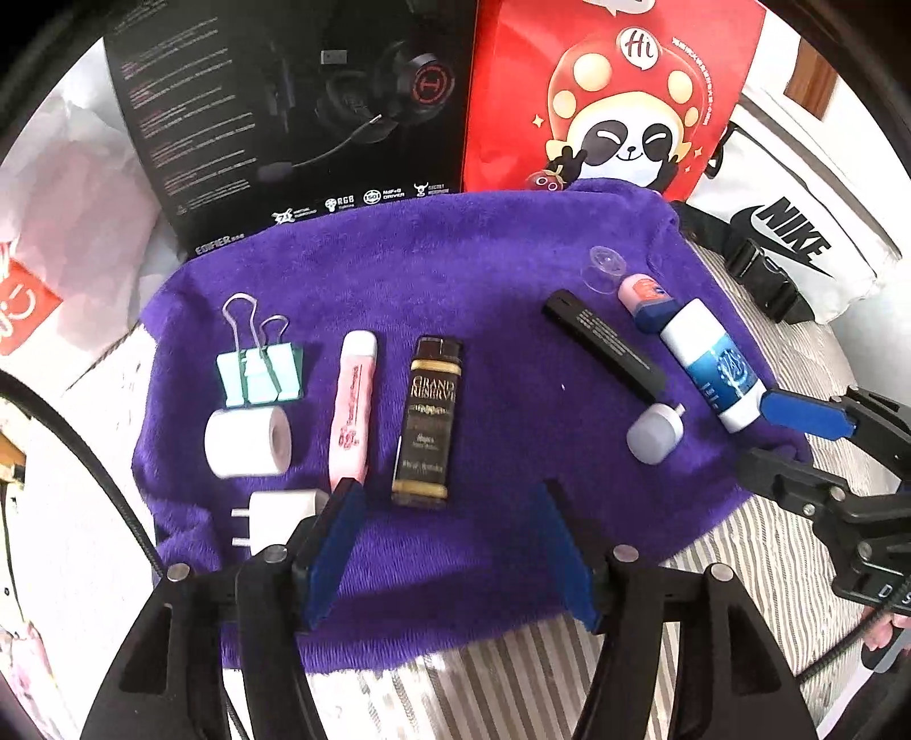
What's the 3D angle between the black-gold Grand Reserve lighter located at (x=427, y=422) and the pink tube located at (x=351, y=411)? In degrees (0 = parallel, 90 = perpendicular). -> 5 deg.
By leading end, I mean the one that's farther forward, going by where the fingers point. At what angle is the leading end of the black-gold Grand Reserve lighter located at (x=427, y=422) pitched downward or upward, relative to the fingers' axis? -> Upward by 50 deg.
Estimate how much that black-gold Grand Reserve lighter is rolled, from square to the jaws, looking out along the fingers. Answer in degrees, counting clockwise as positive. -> 8
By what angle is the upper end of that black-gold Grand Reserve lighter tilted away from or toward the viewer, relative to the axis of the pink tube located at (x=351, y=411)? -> Toward the viewer by 1 deg.
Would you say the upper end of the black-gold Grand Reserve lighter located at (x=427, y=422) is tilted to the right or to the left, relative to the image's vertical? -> To the right.
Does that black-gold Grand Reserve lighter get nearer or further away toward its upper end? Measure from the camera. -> Further away.
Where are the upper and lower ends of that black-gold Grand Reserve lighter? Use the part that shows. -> (x=439, y=336) and (x=415, y=508)
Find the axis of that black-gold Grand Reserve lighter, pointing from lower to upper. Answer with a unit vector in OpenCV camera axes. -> (0.10, -0.87, 0.48)
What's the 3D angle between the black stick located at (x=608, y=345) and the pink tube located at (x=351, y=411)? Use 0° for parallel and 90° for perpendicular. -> 46 deg.
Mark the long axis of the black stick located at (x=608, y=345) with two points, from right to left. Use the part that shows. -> (x=664, y=398) and (x=548, y=296)
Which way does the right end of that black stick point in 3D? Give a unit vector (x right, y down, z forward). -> (0.71, 0.65, -0.28)
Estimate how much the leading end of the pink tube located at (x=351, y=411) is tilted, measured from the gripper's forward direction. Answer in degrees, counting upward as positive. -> 50
